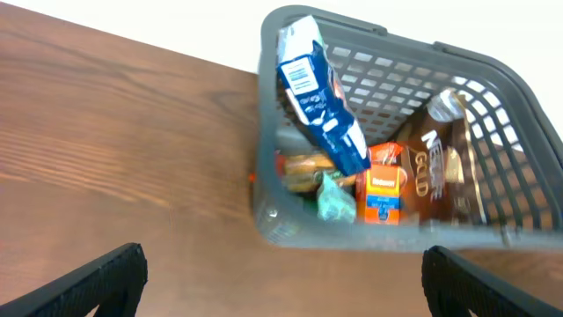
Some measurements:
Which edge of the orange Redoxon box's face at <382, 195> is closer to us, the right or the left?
The left edge.
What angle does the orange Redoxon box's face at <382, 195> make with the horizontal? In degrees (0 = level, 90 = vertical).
17°.
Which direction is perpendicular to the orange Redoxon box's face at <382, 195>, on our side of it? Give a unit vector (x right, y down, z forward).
[0.18, -0.20, -0.96]
